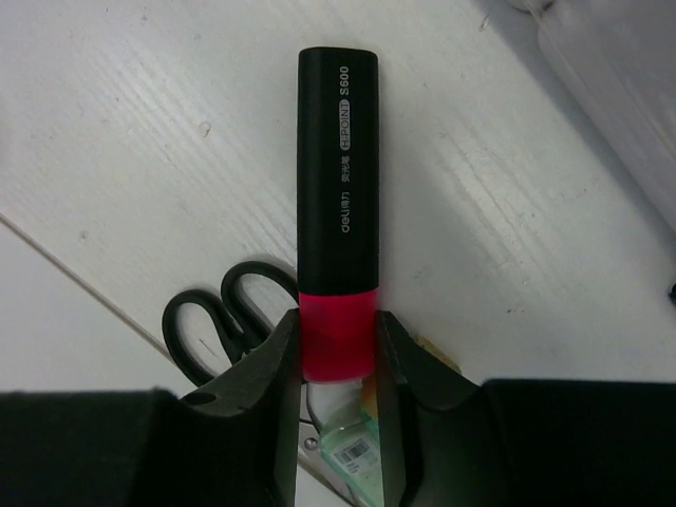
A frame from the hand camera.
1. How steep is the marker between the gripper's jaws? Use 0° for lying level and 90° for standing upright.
5 deg.
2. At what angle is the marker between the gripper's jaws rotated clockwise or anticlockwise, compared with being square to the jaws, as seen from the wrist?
1 deg clockwise.
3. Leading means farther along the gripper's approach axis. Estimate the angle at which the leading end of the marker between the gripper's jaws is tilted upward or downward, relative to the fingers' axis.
52 deg up.
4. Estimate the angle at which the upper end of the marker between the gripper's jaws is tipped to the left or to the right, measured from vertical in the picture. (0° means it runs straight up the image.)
0 deg.
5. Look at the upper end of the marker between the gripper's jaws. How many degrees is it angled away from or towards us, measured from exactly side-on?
6 deg towards.
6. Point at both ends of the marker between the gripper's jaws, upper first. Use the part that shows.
(337,48) and (337,381)
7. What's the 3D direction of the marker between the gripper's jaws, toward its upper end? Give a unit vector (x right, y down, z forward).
(0.00, -0.98, -0.18)
